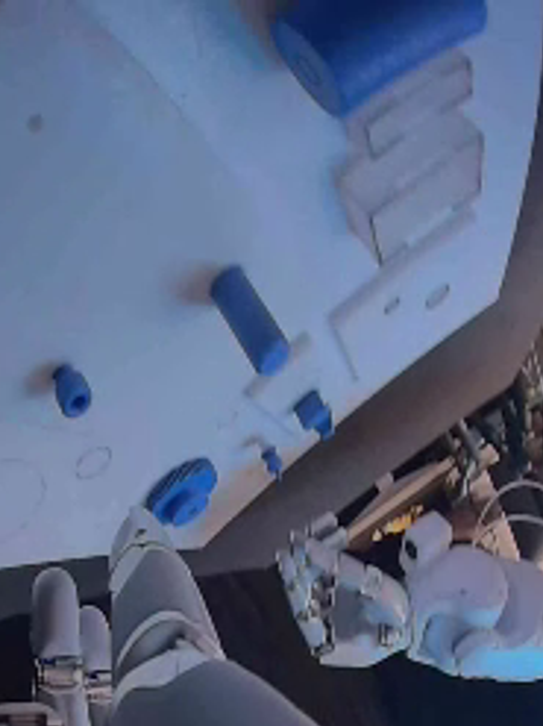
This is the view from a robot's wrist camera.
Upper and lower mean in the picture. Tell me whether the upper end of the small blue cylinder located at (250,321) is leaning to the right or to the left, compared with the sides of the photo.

left

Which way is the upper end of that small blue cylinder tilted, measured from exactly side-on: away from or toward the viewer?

away

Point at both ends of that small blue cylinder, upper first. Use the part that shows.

(220,273) and (278,369)

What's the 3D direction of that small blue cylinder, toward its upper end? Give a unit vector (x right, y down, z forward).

(-0.48, -0.73, 0.49)

